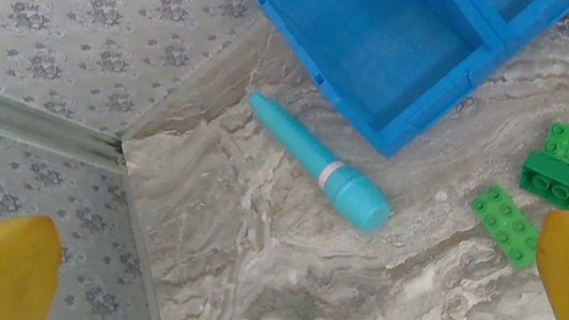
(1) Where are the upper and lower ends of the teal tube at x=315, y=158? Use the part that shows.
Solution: x=251, y=95 and x=382, y=226
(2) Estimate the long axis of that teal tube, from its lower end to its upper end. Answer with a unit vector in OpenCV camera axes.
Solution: (-0.52, -0.56, 0.64)
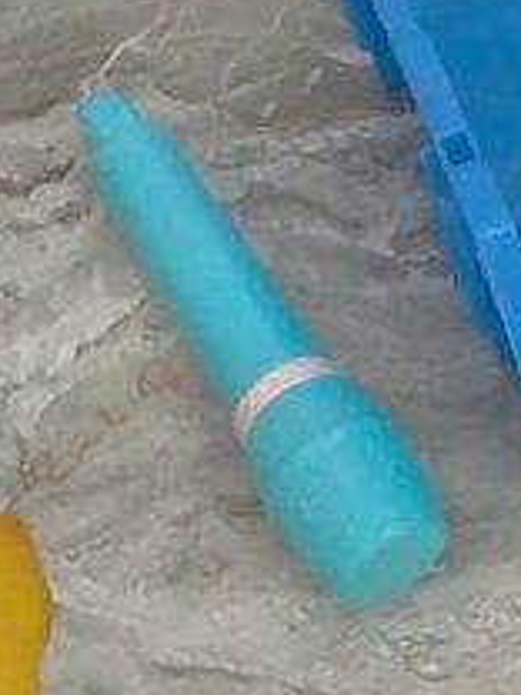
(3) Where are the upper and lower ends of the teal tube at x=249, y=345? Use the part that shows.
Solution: x=92, y=99 and x=408, y=589
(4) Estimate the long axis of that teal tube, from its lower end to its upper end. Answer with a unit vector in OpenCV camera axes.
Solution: (-0.42, -0.65, 0.64)
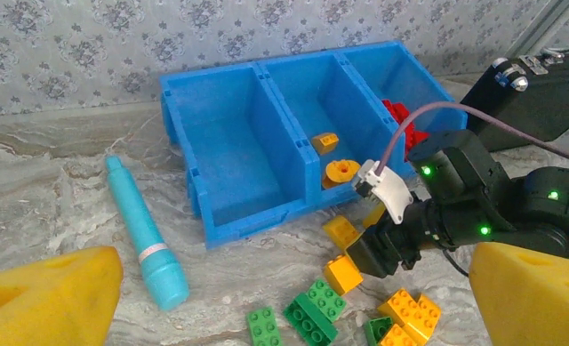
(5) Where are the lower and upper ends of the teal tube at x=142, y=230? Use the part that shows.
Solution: x=177, y=305 and x=109, y=156
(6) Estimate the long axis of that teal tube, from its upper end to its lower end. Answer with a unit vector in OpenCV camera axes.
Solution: (0.57, 0.70, -0.44)
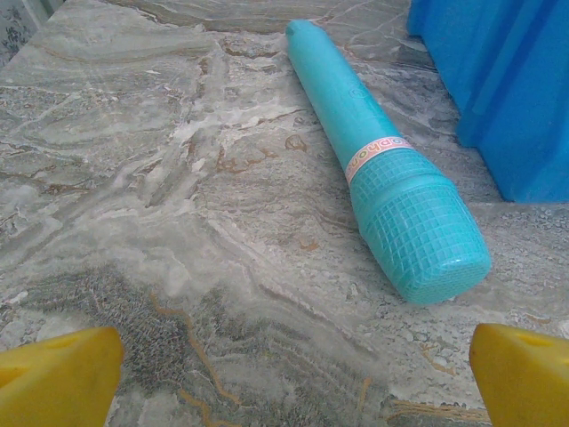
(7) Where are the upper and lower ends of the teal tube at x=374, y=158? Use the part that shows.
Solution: x=291, y=22 and x=456, y=295
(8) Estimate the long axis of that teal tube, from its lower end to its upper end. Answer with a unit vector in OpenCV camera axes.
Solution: (-0.21, -0.73, 0.65)
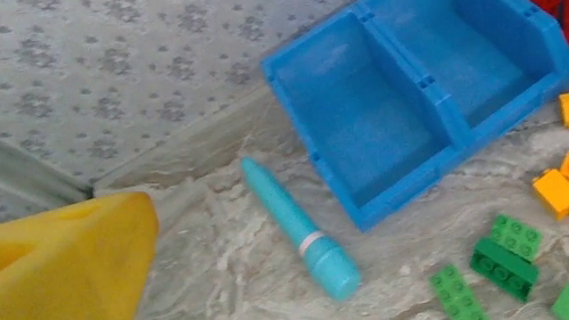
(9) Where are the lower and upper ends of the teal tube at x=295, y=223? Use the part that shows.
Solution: x=352, y=293 and x=243, y=157
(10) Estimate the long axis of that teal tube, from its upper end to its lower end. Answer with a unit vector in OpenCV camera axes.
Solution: (0.51, 0.55, -0.66)
